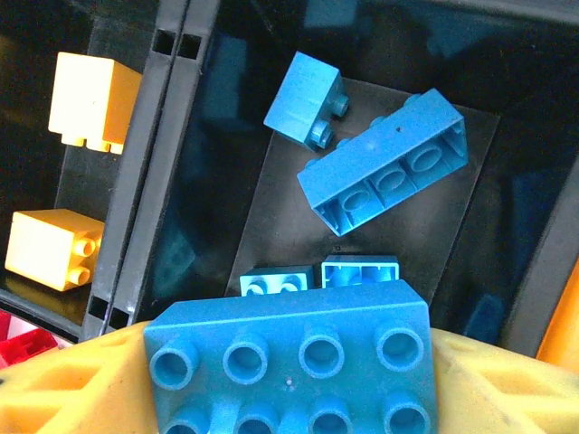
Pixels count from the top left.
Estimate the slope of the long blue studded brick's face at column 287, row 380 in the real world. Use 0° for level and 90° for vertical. 10°.
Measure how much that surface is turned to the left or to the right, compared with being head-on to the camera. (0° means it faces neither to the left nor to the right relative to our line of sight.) 5° left.
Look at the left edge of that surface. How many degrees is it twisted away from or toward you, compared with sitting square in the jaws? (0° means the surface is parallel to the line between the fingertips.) 4° away.
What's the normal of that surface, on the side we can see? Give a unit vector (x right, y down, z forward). [-0.07, 0.07, -1.00]
